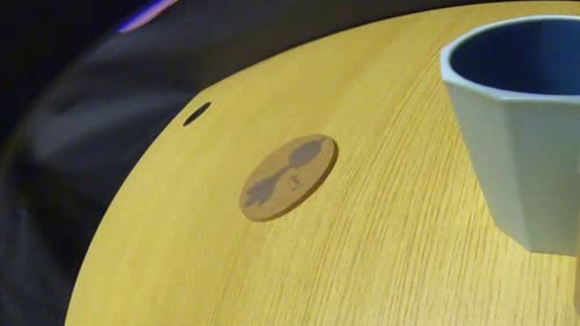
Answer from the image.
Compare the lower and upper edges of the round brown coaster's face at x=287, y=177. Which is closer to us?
Lower.
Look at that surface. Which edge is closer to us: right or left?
Right.
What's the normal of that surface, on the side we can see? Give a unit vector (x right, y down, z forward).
[-0.56, -0.64, -0.52]
